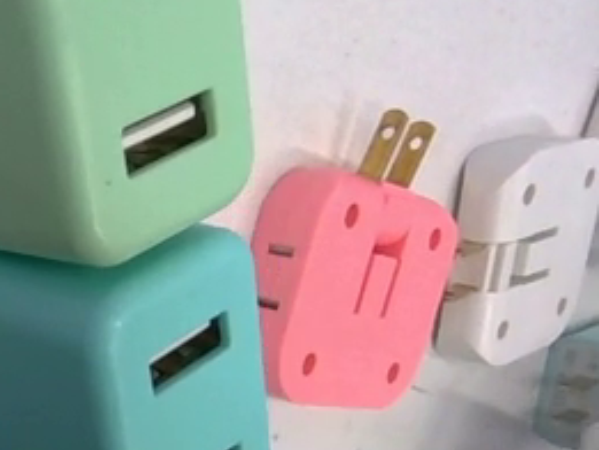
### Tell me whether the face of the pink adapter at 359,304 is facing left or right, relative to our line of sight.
right

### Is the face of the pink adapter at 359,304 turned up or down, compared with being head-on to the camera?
down

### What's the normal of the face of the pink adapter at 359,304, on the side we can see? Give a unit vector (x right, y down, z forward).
(0.82, 0.15, -0.56)

